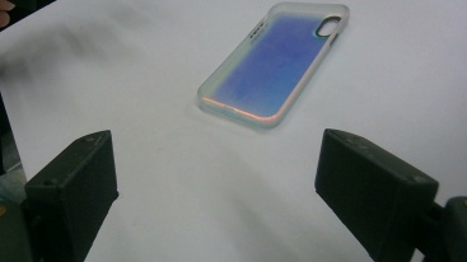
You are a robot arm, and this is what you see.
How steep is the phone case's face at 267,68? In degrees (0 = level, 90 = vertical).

1 degree.

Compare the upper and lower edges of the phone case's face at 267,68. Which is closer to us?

Lower.

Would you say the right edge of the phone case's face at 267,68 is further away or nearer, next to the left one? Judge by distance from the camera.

Nearer.

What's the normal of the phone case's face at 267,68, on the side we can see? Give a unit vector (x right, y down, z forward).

x=-0.16, y=-0.64, z=-0.75

